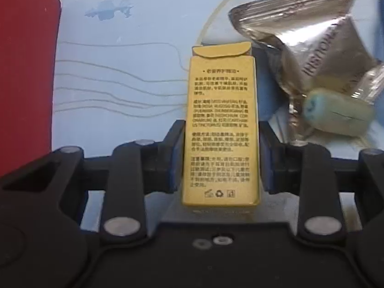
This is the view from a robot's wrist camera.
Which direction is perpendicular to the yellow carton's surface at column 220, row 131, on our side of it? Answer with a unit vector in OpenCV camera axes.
[-0.09, -0.33, -0.94]
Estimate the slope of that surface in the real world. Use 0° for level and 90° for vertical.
6 degrees
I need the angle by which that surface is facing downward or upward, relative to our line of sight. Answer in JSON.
{"direction": "up", "degrees": 21}
